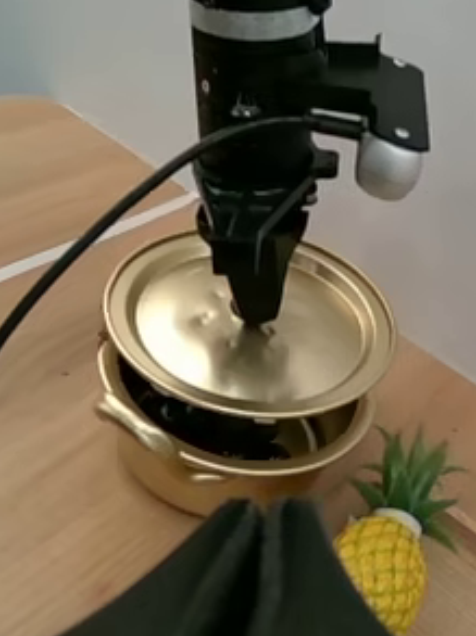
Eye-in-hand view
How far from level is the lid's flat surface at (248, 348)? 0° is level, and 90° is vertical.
2 degrees
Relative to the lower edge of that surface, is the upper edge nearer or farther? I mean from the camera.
farther
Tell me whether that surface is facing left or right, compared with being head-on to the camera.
right
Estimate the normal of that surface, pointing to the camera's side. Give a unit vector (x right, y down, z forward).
x=0.20, y=-0.73, z=-0.65
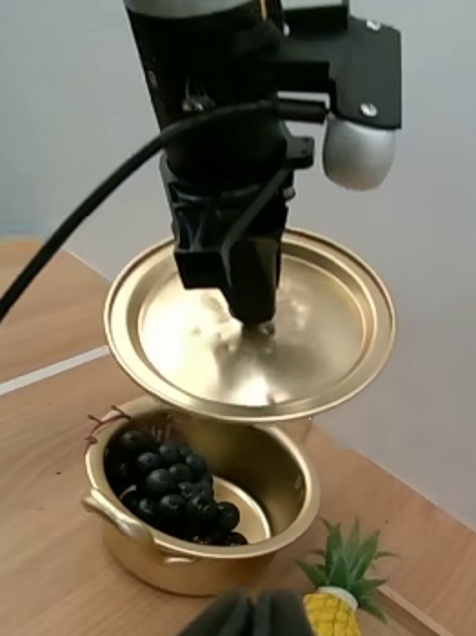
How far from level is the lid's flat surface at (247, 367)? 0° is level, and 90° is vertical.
21 degrees
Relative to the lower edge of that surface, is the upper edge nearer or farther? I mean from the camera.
farther
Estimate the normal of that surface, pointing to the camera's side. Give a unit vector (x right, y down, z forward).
x=0.08, y=-0.65, z=-0.76
